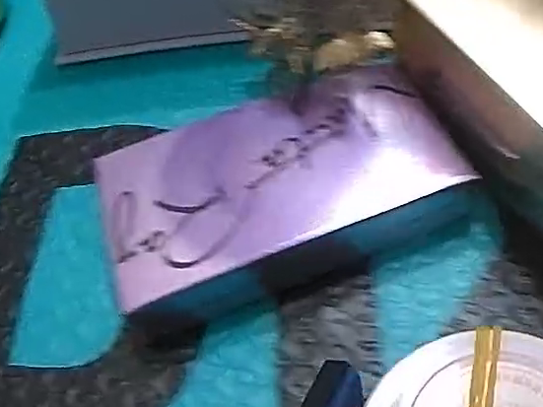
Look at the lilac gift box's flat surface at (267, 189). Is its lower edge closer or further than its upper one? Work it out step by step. Normal (right, down, forward): [-0.16, -0.59, -0.79]
Result: Closer
